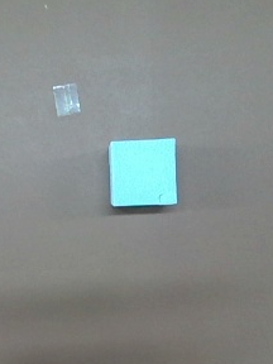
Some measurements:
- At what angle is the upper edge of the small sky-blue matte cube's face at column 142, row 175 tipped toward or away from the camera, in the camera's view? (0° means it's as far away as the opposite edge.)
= away by 4°
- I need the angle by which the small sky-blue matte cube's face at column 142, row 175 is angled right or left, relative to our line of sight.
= right by 7°
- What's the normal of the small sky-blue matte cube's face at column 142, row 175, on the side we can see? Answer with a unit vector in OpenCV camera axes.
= (0.11, -0.05, -0.99)
